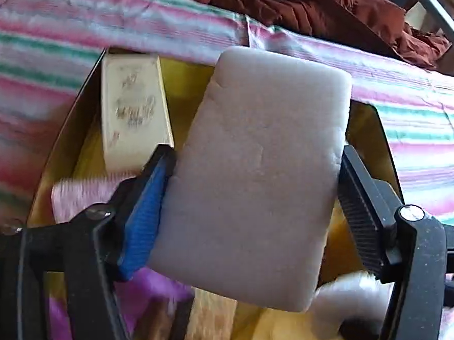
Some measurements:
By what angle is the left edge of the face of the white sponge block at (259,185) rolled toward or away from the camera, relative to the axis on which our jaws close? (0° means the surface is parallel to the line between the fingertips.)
Away by 1 degree.
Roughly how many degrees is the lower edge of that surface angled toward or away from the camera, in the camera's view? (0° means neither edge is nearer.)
Toward by 15 degrees.
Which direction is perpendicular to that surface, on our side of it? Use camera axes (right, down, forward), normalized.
(-0.09, -0.30, -0.95)
